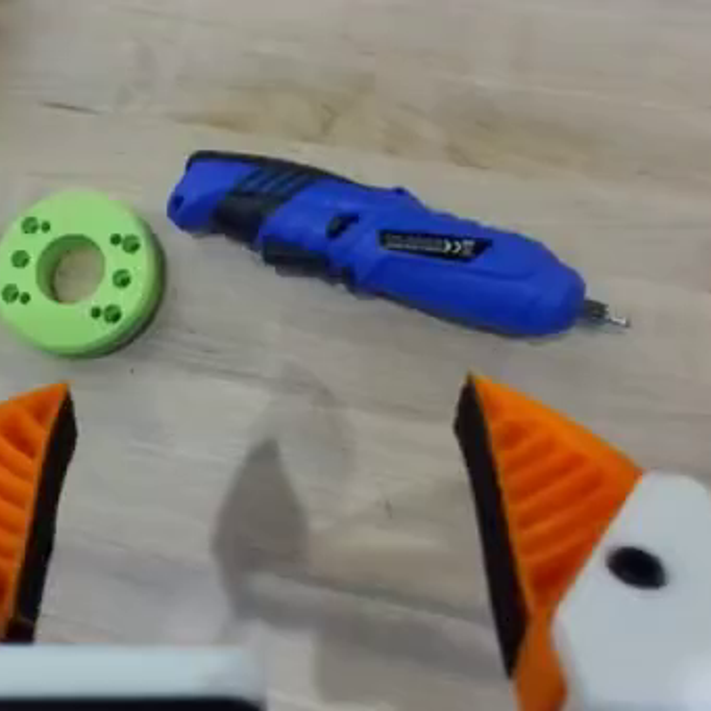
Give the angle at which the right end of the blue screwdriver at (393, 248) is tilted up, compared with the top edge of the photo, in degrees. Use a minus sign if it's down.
-18
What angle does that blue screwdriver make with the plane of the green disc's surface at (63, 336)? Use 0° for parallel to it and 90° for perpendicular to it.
2°.
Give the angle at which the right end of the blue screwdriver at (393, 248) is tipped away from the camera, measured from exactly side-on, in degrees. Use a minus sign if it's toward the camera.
-7
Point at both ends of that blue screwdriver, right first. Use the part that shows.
(627, 325) and (176, 176)
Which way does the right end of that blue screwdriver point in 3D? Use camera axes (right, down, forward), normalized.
x=0.93, y=0.35, z=-0.11
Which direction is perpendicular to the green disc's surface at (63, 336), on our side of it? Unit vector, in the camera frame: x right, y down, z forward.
x=-0.01, y=-0.19, z=-0.98
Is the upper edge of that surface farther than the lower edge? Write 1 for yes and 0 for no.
1
